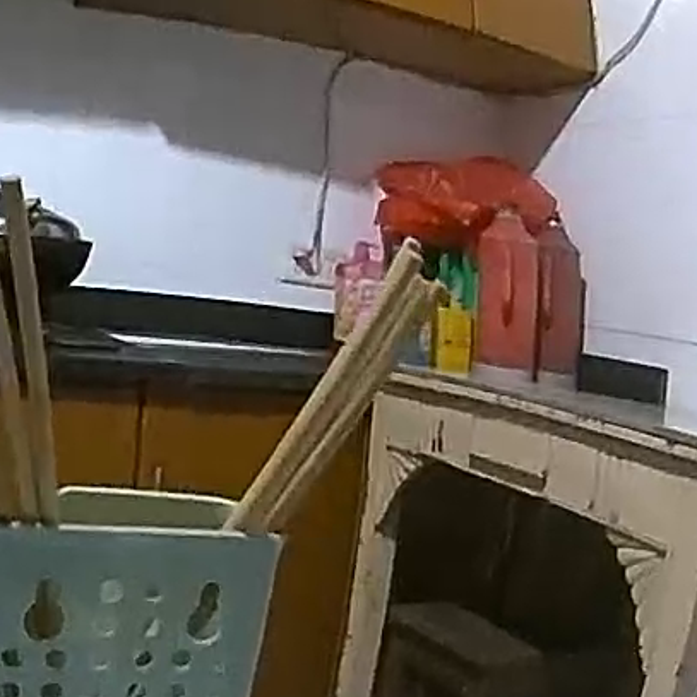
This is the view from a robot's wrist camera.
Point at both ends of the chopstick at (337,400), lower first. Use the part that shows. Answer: (238,540) and (429,256)
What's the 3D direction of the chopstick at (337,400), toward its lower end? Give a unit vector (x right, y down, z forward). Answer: x=-0.57, y=0.81, z=0.08
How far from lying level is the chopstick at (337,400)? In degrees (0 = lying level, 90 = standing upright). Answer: 61°
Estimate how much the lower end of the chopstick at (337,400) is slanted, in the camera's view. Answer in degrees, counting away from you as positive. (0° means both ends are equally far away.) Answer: 8
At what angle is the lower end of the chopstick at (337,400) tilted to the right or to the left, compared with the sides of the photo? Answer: left by 34°
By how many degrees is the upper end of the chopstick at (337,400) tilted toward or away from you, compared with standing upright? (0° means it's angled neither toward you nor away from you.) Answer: toward by 5°
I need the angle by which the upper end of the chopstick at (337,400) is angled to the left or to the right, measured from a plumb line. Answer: right by 29°
